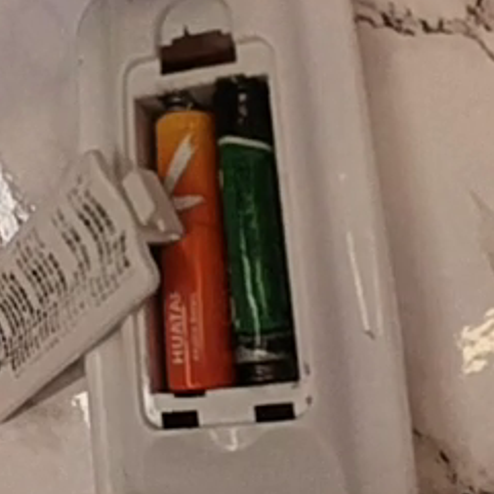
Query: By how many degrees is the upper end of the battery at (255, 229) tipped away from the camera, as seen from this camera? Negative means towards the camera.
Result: 14
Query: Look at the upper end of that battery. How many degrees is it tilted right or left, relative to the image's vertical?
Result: left by 6°
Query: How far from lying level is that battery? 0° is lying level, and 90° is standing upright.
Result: 0°
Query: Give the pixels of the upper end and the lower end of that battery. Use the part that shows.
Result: (240, 77) and (270, 382)
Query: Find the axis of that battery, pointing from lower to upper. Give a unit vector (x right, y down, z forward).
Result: x=-0.09, y=-0.97, z=0.21
